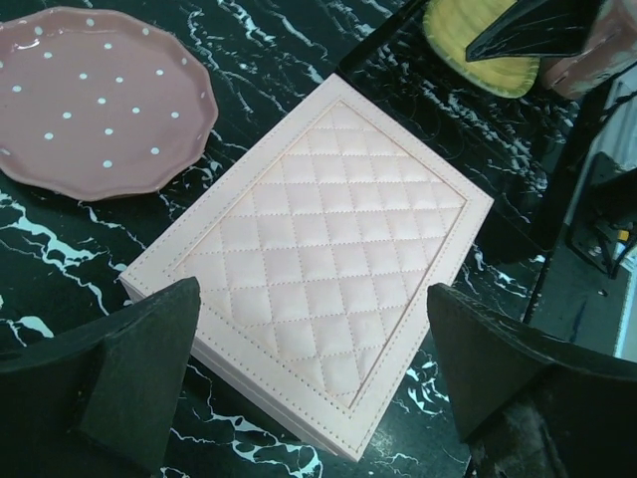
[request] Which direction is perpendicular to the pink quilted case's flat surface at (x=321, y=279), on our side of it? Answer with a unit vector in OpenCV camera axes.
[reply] [0.29, -0.37, -0.88]
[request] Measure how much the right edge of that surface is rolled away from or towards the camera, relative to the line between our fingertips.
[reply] 17° away from the camera
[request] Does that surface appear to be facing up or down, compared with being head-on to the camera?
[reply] Up
